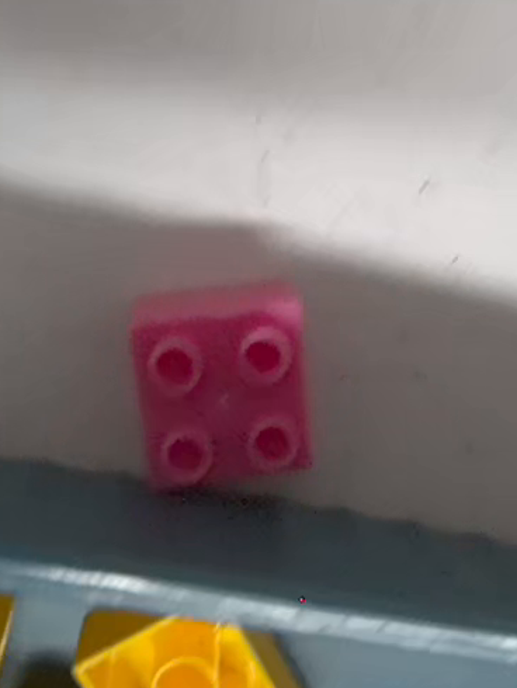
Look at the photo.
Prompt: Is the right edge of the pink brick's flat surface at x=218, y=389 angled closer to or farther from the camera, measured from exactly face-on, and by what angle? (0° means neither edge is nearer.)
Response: Farther by 3 deg

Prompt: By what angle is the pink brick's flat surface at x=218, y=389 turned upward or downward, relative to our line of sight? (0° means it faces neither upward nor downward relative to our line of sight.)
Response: Down by 20 deg

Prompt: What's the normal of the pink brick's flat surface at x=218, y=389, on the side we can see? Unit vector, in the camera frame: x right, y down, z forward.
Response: x=0.09, y=0.30, z=-0.95

